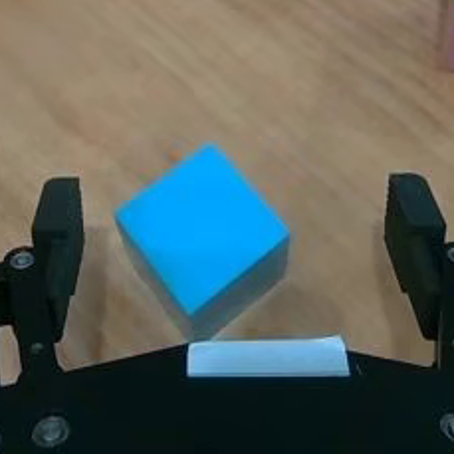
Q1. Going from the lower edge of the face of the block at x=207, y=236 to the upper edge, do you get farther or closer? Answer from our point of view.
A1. Farther

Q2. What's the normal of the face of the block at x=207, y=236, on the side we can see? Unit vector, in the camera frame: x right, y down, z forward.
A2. [-0.01, -0.34, -0.94]

